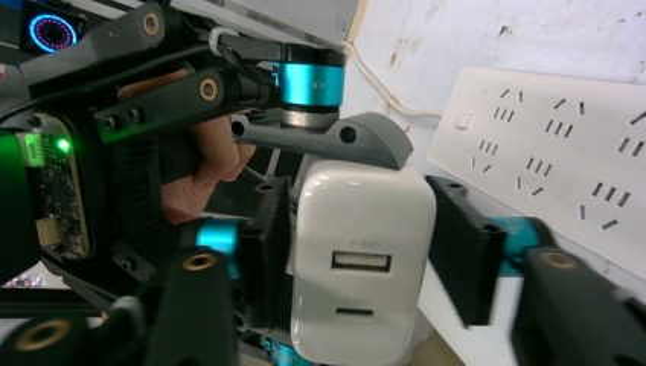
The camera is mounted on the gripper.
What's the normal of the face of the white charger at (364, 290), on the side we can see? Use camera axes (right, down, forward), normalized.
(-0.04, 0.35, -0.93)

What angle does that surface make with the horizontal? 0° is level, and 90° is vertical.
69 deg.

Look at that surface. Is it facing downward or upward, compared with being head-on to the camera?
Down.

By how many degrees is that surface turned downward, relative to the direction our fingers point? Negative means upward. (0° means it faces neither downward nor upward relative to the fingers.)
3

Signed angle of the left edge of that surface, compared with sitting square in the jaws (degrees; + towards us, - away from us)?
-3

